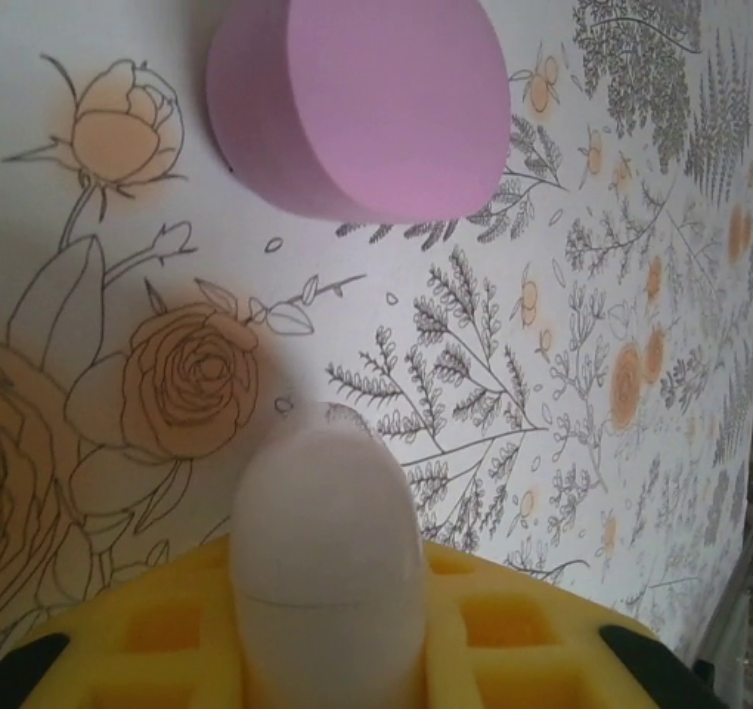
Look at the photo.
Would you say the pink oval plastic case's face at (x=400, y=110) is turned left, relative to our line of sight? No
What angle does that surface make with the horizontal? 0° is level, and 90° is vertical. 2°
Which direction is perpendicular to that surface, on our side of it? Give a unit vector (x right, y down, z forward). (0.76, 0.13, -0.64)
